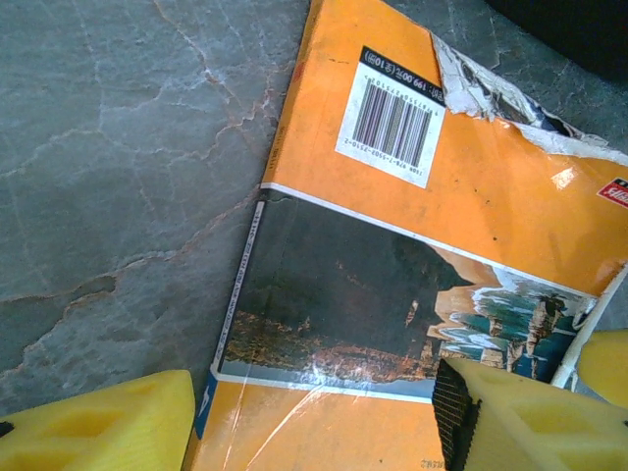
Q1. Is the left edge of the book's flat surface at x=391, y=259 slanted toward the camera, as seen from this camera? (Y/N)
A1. Y

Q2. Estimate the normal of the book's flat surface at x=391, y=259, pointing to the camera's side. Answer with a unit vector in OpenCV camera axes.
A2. (0.40, 0.06, -0.91)

